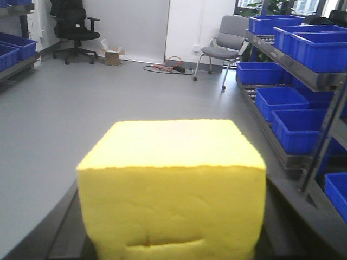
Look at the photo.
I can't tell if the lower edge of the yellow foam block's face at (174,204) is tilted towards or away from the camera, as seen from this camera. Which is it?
Away.
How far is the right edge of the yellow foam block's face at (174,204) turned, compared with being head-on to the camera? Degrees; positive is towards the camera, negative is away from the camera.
-2
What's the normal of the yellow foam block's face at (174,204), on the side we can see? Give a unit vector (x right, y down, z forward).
(0.03, 0.36, -0.93)
